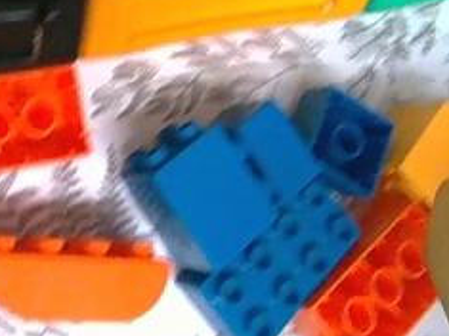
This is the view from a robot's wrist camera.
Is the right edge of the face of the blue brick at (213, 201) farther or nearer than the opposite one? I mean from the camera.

farther

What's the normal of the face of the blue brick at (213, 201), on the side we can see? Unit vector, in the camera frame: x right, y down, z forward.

[0.47, -0.03, -0.88]

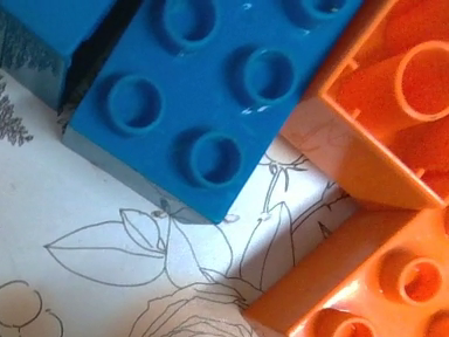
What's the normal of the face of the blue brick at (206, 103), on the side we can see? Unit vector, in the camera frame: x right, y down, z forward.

[0.37, -0.05, -0.93]

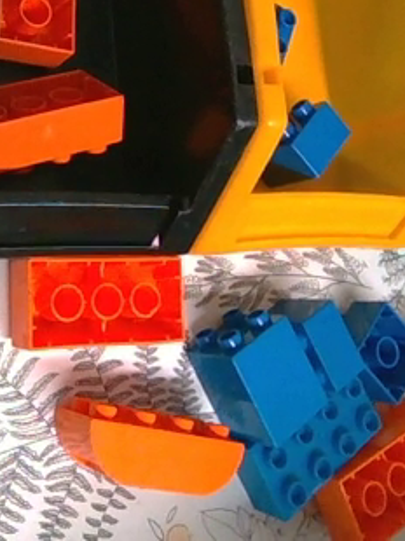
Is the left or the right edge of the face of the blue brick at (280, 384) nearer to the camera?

left

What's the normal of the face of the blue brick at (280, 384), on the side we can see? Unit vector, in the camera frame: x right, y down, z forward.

[0.55, -0.05, -0.84]

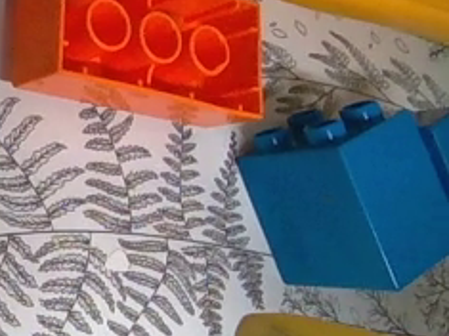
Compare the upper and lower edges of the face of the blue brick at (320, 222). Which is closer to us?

upper

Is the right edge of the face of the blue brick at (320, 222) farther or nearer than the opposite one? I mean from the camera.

nearer

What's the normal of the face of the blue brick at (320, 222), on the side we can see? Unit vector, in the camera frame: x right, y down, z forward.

[-0.58, 0.33, -0.75]

